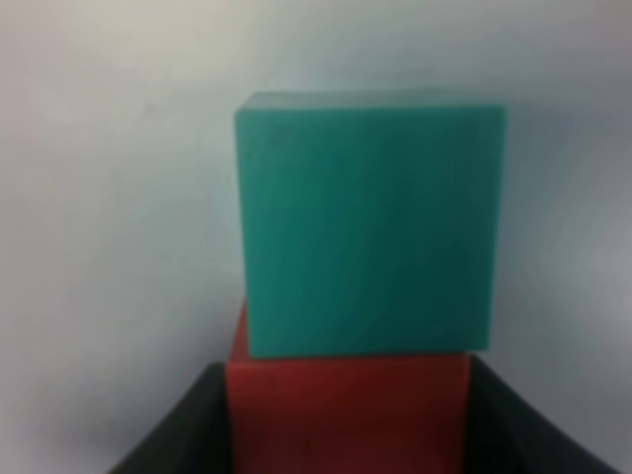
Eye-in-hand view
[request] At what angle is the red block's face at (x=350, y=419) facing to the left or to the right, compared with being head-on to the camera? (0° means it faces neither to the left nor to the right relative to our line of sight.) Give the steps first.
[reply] Normal (right, down, forward): (0.04, 0.29, -0.96)
Result: To the right by 6°
